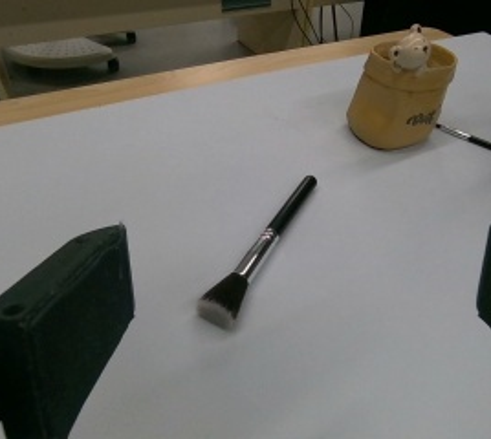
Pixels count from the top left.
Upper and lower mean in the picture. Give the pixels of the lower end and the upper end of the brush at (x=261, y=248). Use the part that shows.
(x=208, y=322) and (x=312, y=176)

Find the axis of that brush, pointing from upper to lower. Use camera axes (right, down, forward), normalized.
[-0.47, 0.57, -0.67]

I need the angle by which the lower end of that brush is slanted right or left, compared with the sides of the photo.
left by 36°

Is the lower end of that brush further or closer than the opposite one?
closer

